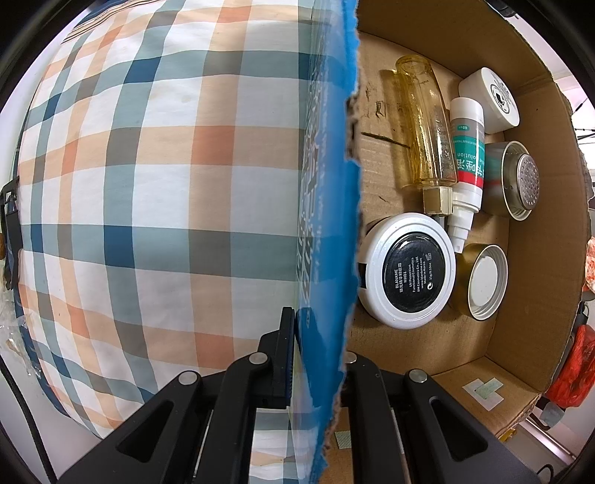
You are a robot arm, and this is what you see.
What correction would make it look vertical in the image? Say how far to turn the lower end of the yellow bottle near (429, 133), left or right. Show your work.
Ends: lower (437, 215); upper (409, 55)
Result: Turn it left by 10 degrees
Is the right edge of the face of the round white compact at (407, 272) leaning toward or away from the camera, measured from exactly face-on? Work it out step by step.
Normal (right, down, forward): x=0.11, y=-0.02, z=-0.99
Result: Away
